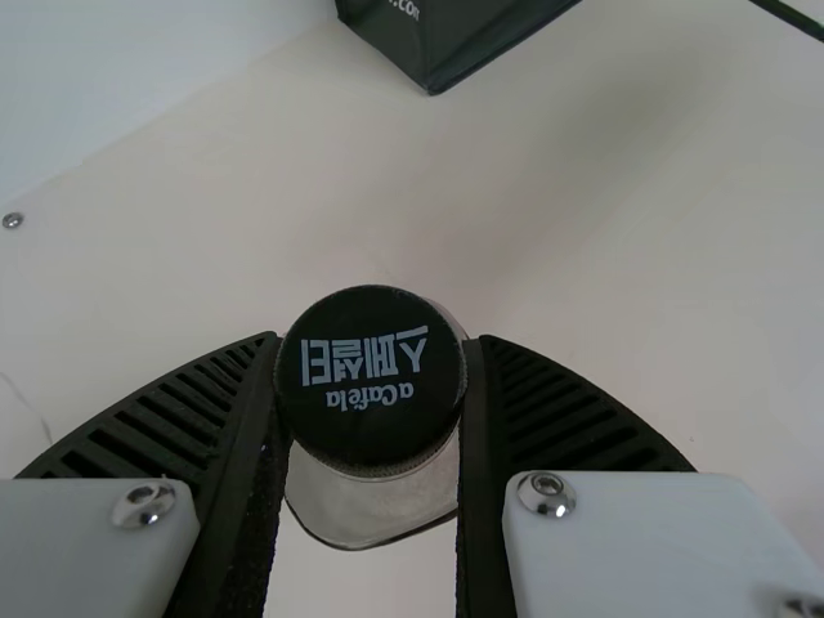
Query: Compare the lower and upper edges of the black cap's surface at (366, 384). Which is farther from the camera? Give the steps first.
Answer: Normal (right, down, forward): (-0.01, -0.41, -0.91)
Result: The upper edge
